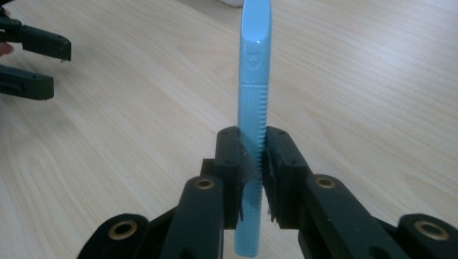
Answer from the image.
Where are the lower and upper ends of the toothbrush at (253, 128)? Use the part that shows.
(250, 256) and (255, 0)
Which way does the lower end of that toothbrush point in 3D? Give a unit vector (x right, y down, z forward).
(0.01, 0.96, 0.29)
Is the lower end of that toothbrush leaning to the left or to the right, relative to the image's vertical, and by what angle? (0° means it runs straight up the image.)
1° to the left
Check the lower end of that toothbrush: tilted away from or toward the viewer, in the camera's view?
away from the viewer
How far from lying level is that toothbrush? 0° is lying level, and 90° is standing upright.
48°
